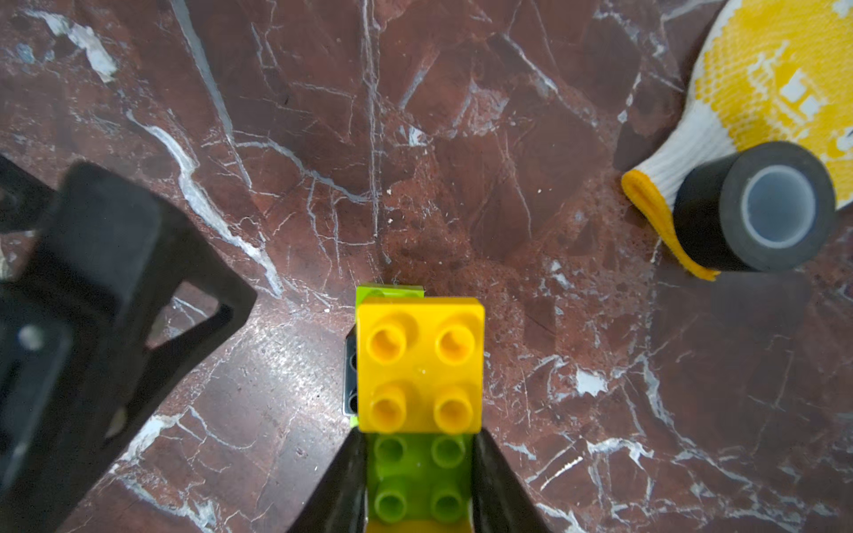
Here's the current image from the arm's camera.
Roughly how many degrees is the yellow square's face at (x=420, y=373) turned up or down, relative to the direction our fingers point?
Up by 24 deg.
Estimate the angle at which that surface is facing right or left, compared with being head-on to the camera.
Right by 1 deg.
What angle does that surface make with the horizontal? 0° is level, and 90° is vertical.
1 deg.
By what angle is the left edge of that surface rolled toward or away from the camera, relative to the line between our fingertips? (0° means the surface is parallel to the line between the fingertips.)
Toward the camera by 1 deg.
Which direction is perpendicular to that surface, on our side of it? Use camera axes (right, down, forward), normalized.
x=0.04, y=0.04, z=-1.00
